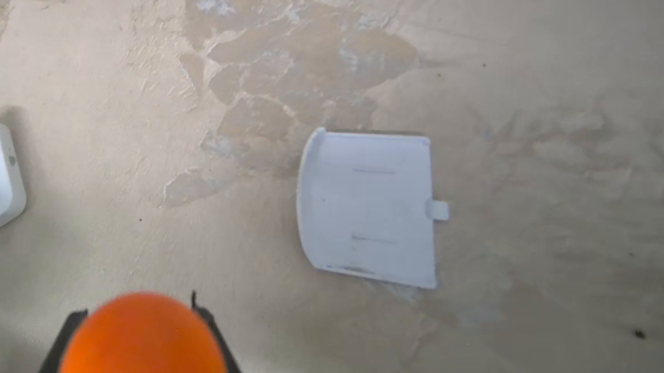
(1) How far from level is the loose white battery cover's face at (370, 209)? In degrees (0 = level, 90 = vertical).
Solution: 3 deg
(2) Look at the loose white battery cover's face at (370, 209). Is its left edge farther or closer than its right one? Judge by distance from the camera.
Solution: Closer
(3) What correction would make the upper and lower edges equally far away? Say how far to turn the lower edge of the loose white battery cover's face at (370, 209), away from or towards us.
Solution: Turn it away from us by 7 deg
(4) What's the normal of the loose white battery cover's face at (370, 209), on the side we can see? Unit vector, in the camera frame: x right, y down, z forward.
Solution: (0.07, -0.16, -0.98)
